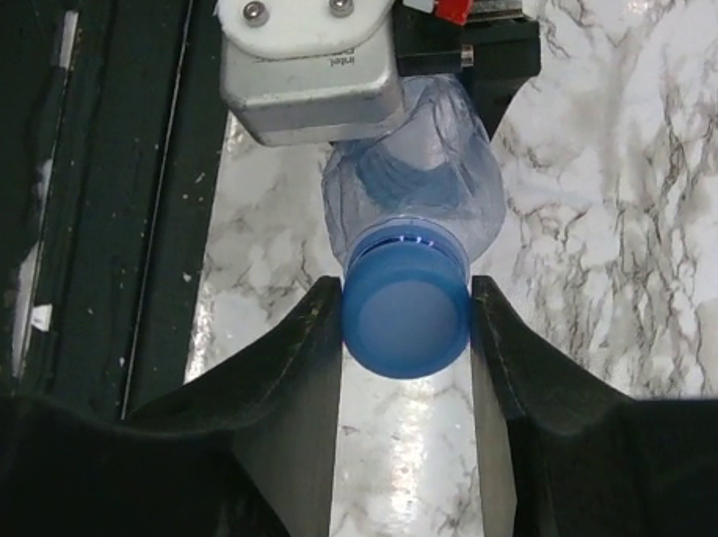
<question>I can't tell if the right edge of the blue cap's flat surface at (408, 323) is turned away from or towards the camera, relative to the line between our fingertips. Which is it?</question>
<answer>away from the camera</answer>
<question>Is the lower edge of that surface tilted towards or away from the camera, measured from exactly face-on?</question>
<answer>away from the camera</answer>
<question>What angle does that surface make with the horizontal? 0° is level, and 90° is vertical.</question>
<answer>18 degrees</answer>
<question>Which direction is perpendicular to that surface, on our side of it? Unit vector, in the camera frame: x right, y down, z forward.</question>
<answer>(0.03, 0.40, -0.92)</answer>
